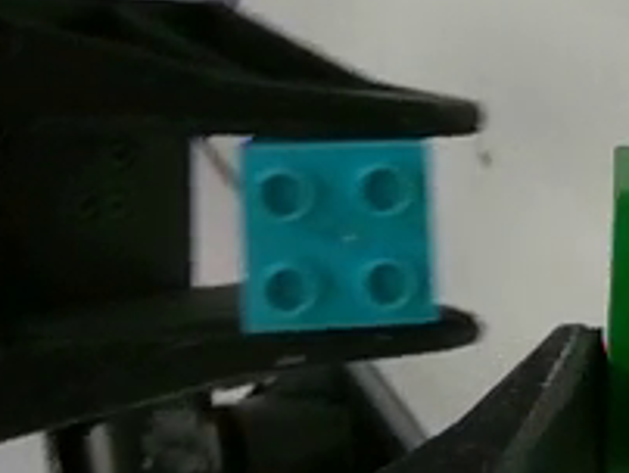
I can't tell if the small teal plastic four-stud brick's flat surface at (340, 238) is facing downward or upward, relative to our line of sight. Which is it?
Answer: down
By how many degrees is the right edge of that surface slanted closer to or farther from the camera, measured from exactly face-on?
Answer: 7° closer
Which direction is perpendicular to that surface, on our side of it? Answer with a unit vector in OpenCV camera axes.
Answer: (-0.14, 0.22, -0.97)
